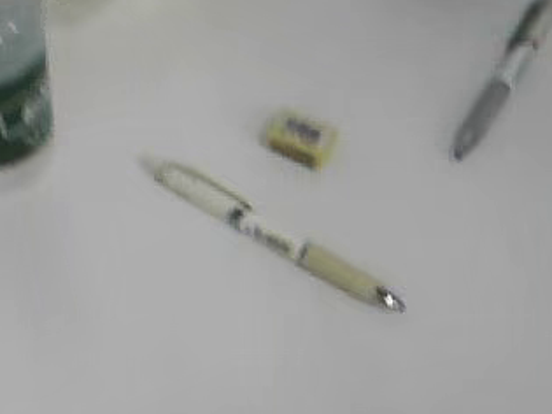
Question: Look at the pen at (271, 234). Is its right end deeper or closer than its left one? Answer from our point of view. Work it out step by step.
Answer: Ends: right (401, 312); left (144, 158)
Axis, left to right (right, down, forward): (0.84, 0.50, -0.23)
Result: Closer.

